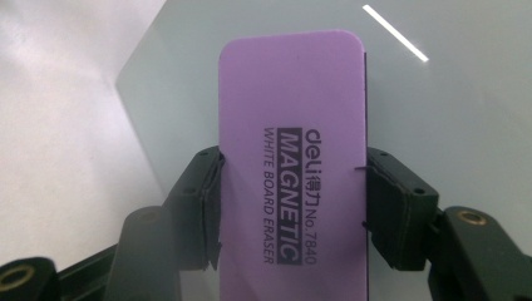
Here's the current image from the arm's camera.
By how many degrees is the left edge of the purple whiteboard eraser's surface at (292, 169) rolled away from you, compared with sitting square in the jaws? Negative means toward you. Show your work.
Normal (right, down, forward): x=-0.15, y=-0.08, z=-0.99
Line between the fingertips: x=1.00, y=0.01, z=0.01
Result: 9
